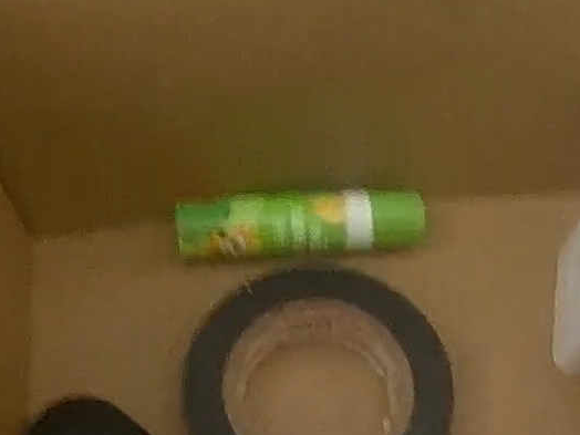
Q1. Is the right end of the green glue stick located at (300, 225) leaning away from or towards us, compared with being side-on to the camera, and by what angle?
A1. Away from us by 5 degrees

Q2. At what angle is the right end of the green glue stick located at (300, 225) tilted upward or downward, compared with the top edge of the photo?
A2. Upward by 3 degrees

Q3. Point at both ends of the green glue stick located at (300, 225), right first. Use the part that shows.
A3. (427, 220) and (173, 233)

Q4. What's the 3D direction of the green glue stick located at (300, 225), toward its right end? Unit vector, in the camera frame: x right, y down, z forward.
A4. (1.00, -0.04, 0.08)

